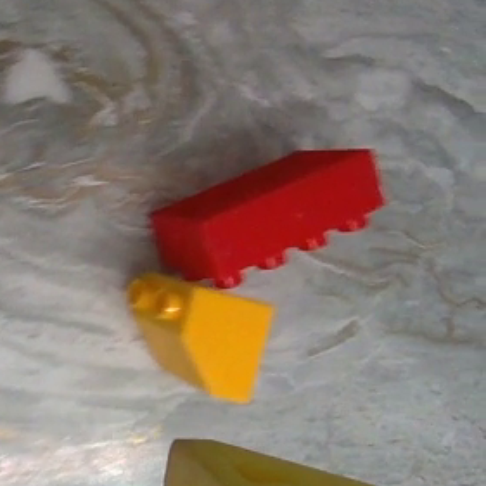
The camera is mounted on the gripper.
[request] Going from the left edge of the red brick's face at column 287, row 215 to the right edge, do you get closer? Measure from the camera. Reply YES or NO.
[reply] NO
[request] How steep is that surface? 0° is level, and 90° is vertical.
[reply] 3 deg
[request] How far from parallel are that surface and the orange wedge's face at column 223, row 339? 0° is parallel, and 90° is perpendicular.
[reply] 2 deg
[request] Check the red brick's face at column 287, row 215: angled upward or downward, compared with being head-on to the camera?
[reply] down
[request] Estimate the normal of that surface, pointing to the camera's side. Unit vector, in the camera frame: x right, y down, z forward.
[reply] [0.59, 0.16, -0.79]
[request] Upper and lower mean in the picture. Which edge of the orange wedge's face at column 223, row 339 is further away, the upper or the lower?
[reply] lower
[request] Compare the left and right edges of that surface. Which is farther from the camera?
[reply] right
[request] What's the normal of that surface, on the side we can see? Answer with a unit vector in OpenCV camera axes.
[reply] [0.57, 0.12, -0.81]
